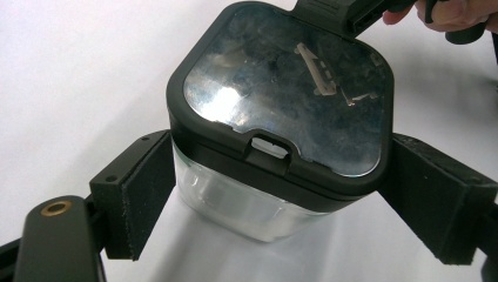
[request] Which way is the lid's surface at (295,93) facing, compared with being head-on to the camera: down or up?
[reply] Up.
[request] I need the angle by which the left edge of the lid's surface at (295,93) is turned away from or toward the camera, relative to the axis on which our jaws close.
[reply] 11° toward.
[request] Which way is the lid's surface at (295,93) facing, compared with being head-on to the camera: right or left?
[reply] Right.
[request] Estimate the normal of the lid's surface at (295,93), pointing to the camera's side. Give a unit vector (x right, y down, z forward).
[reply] x=0.19, y=-0.51, z=-0.84
